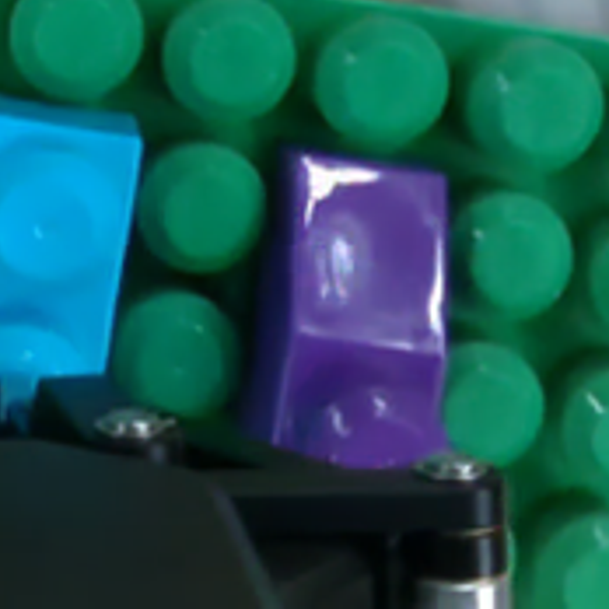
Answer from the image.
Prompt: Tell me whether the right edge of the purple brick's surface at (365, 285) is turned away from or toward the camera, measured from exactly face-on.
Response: away

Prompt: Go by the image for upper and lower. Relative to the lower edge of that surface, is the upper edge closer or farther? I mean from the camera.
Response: farther

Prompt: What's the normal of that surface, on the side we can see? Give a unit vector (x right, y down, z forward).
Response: (0.23, -0.21, -0.95)

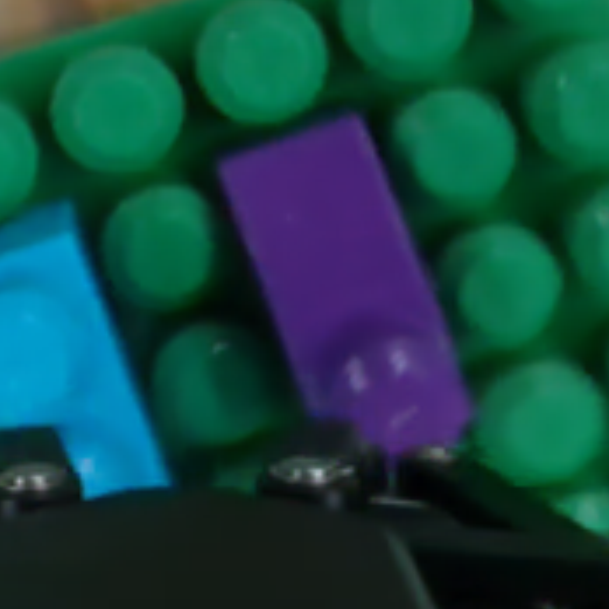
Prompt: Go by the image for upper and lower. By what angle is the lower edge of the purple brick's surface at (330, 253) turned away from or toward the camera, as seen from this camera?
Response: toward by 8°

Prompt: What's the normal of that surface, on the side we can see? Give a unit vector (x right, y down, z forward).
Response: (-0.04, -0.11, -0.99)

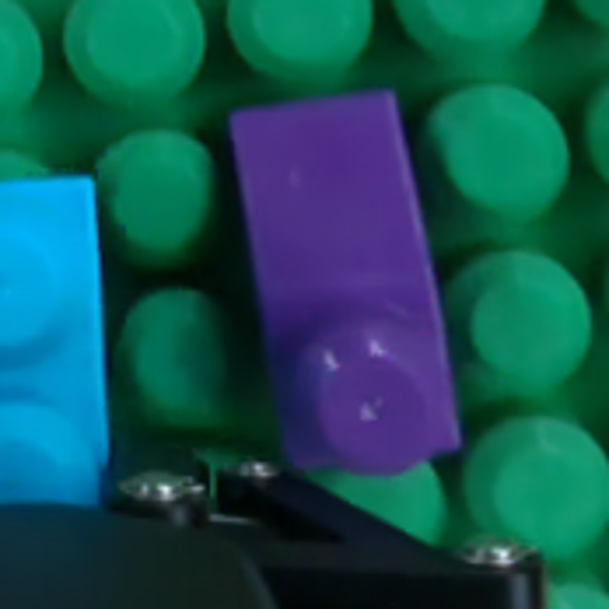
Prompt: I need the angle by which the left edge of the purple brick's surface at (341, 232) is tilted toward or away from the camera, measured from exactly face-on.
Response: toward by 1°

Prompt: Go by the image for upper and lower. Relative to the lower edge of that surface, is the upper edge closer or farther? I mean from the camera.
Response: farther

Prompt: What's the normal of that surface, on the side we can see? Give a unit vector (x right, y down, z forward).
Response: (-0.01, -0.23, -0.97)

